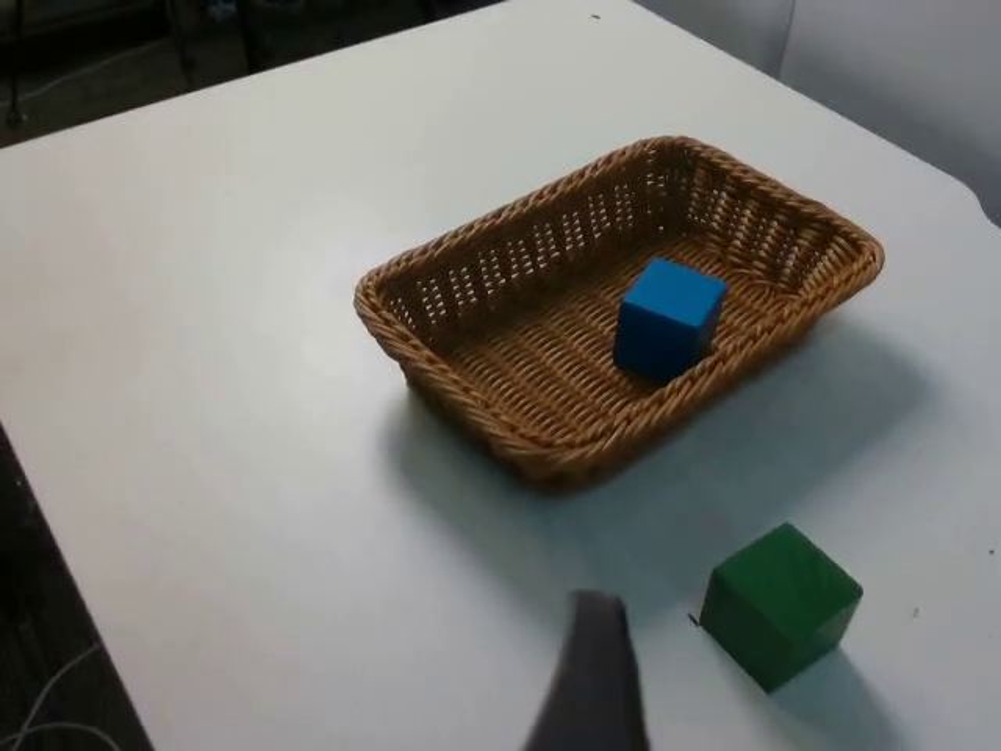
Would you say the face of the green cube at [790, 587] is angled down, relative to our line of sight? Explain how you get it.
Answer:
Normal (right, down, forward): (0.00, -0.72, -0.70)
Result: no
